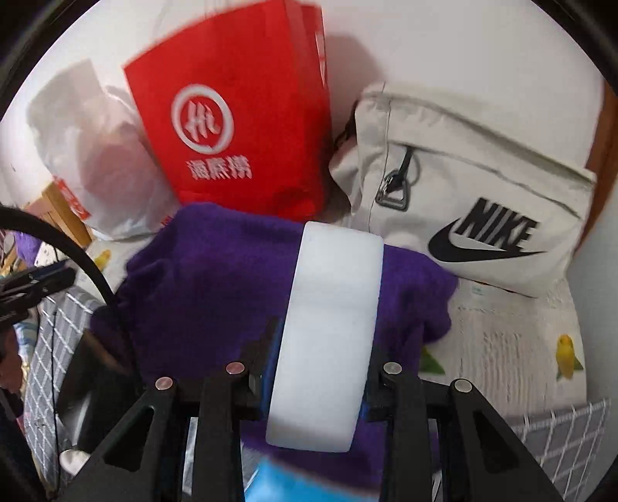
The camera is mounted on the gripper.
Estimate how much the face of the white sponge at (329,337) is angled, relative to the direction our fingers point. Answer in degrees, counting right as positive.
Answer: -4
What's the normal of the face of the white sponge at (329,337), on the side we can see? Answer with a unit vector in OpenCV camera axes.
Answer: x=-0.07, y=-0.44, z=-0.89
